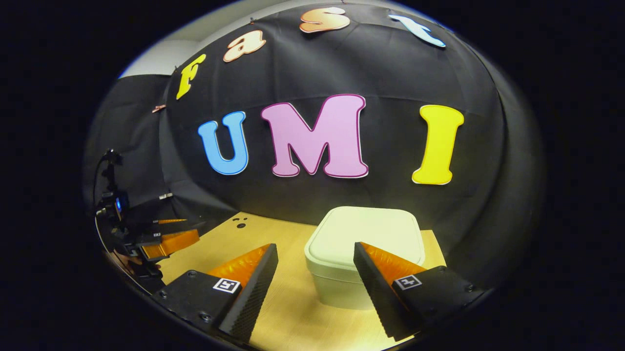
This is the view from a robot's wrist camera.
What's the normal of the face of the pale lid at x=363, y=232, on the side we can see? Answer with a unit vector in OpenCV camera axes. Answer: (-0.10, -0.96, -0.27)
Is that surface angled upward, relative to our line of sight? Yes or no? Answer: yes
